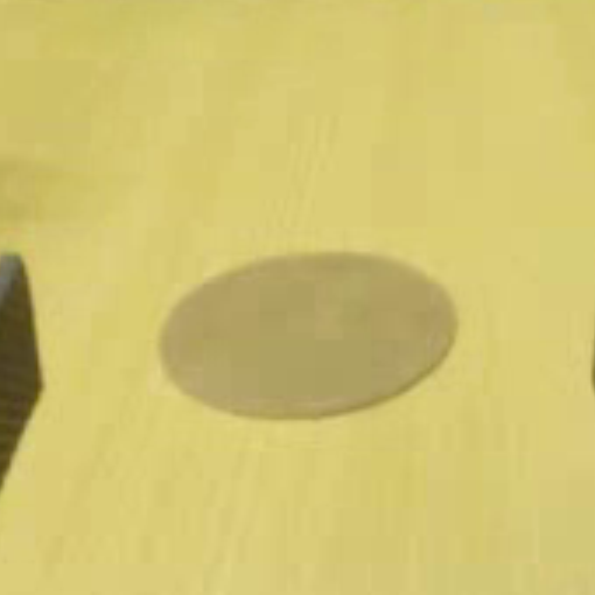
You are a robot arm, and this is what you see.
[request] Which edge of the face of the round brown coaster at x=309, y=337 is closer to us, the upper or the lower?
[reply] lower
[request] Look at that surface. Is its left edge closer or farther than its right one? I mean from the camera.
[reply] farther
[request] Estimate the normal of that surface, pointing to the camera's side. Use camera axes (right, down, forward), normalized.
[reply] [-0.12, -0.75, -0.65]
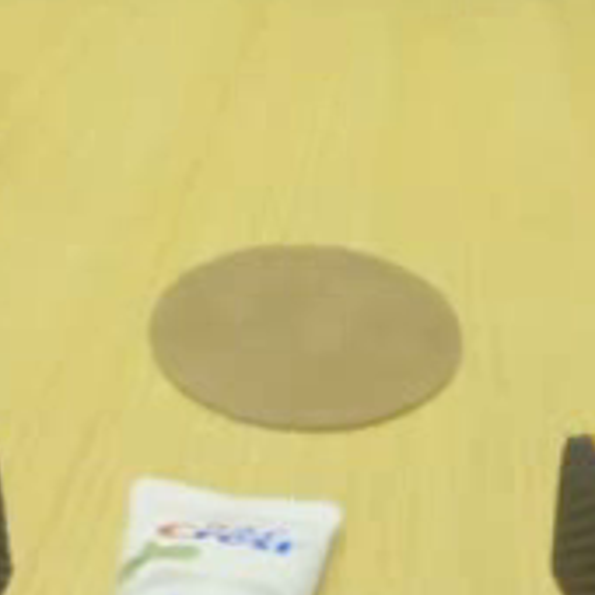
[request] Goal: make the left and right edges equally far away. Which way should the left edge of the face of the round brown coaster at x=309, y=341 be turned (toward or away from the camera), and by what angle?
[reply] turn it 5° away from the camera
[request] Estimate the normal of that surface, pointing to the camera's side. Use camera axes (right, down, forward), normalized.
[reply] [0.06, -0.76, -0.65]
